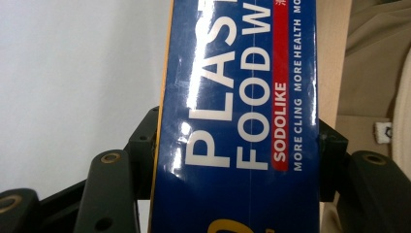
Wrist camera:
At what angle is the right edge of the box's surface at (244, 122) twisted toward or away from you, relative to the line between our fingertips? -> 3 degrees toward
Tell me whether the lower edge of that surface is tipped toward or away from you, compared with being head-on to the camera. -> Toward
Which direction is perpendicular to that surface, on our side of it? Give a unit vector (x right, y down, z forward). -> (-0.06, -0.20, -0.98)
